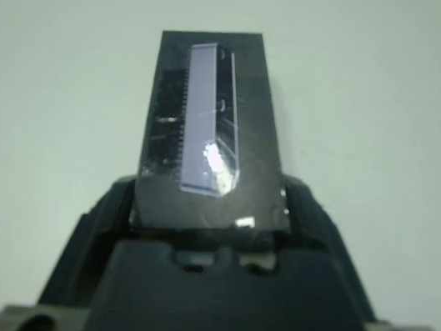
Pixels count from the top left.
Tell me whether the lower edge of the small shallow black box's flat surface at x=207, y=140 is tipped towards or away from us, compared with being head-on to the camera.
towards us

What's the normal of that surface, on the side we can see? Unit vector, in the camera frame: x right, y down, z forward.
(0.02, -0.53, -0.84)

